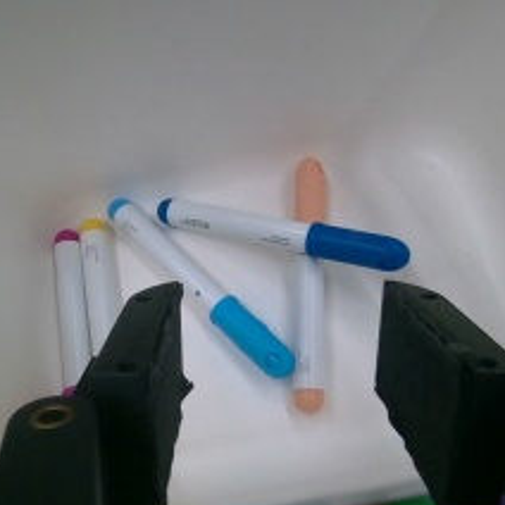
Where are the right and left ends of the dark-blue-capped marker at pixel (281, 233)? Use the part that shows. (409, 257) and (158, 210)
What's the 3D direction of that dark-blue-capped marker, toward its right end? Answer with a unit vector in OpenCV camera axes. x=0.87, y=0.19, z=-0.46
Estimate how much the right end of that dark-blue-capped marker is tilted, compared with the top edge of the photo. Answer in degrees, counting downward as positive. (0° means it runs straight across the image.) 11
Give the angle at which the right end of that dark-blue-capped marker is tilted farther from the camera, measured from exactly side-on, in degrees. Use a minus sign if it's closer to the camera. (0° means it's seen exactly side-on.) -26
